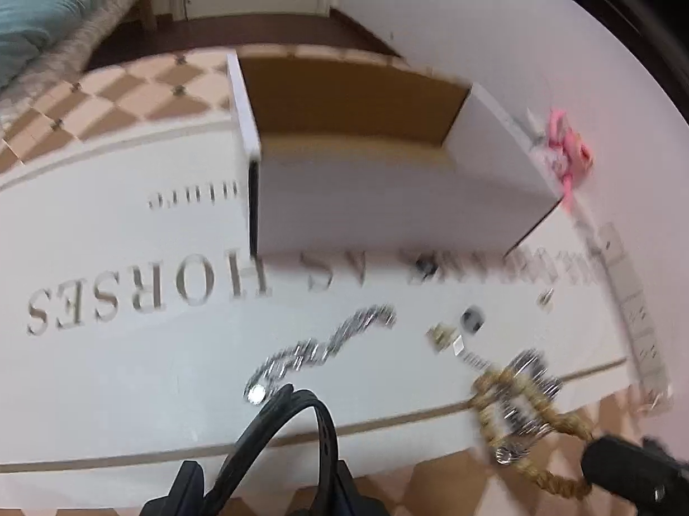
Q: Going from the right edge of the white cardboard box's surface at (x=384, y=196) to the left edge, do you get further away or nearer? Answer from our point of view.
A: nearer
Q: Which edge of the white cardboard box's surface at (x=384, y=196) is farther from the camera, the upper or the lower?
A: lower
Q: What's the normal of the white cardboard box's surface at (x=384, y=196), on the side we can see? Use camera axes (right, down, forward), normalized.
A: (0.21, 0.84, -0.50)
